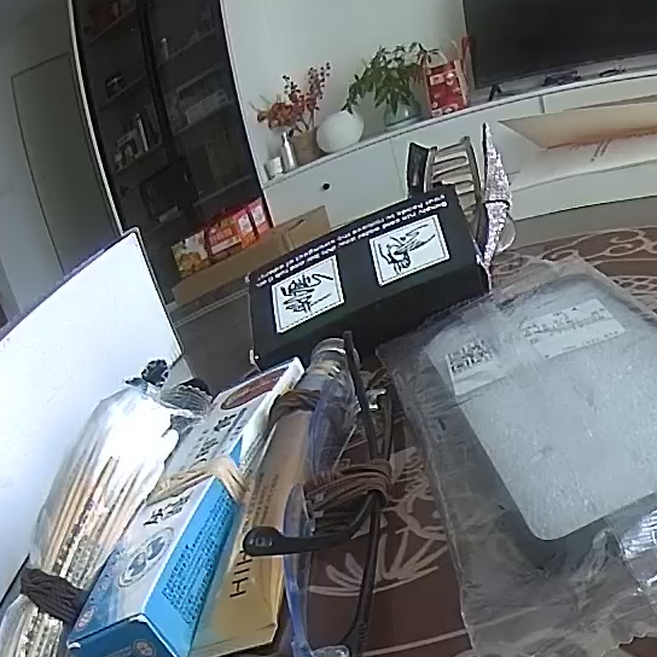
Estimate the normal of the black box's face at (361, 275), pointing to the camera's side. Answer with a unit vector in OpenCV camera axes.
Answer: [-0.35, -0.60, -0.72]
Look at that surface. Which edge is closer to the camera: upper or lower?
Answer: Lower.
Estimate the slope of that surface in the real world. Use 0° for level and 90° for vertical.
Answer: 30 degrees.
